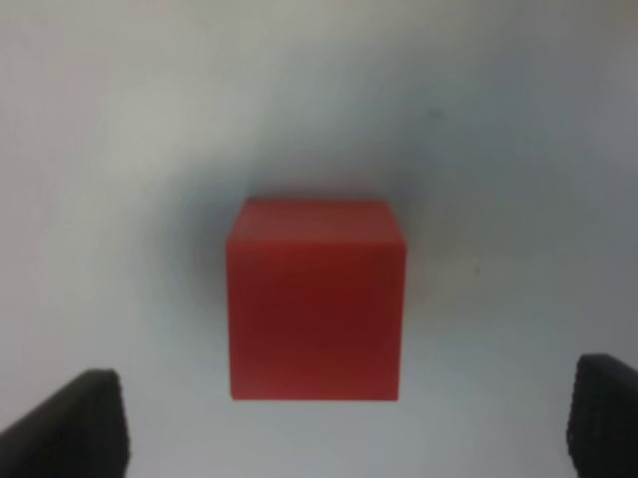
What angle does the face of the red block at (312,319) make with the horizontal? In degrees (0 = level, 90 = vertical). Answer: 1 degree
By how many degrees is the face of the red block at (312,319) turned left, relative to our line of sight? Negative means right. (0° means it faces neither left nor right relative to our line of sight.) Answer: 0
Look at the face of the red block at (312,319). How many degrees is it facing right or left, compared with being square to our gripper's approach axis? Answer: 1 degree left
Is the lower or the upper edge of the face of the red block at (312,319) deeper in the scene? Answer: Lower
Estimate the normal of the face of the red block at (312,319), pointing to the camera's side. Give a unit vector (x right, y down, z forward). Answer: (0.01, 0.27, -0.96)
